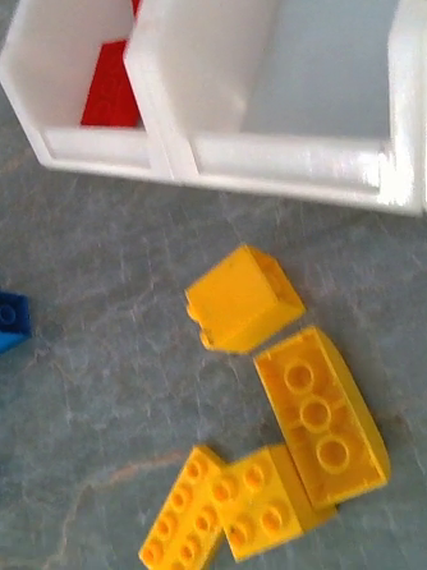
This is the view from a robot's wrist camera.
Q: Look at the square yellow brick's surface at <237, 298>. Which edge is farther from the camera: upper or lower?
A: upper
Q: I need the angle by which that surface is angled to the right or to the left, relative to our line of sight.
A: 30 degrees left
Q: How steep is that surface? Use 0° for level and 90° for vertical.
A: 1 degree
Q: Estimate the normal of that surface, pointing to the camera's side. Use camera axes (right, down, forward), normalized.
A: x=-0.53, y=-0.18, z=-0.83
